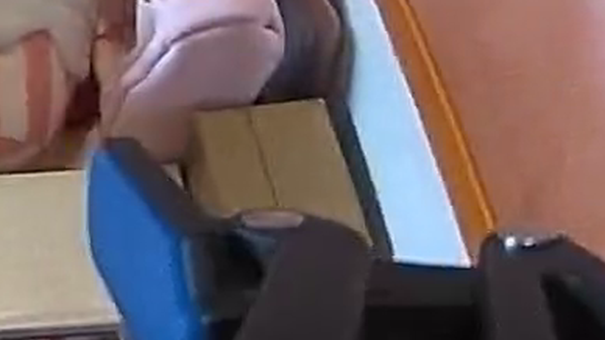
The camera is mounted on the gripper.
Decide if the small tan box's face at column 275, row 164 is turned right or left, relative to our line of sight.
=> Right
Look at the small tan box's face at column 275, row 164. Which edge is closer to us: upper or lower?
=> The lower edge
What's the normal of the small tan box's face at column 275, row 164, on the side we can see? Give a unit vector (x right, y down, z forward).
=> x=0.18, y=-0.62, z=-0.76
